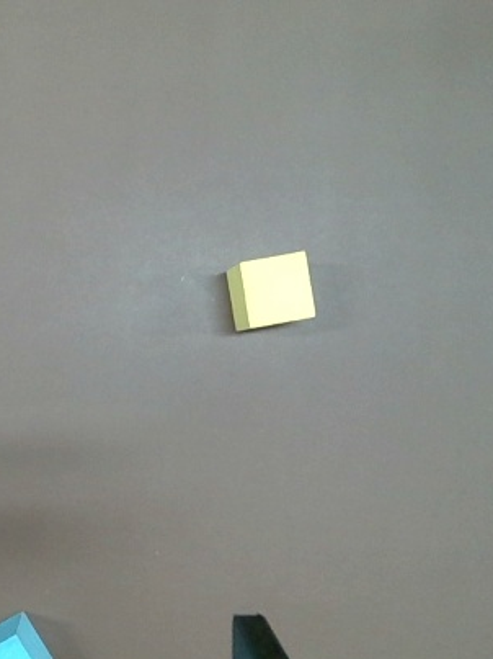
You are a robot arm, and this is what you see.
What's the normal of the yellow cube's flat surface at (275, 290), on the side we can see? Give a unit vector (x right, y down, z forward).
(0.17, -0.03, -0.98)
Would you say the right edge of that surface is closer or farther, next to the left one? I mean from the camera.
farther
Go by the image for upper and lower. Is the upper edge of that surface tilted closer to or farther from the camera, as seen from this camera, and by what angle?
5° farther from the camera
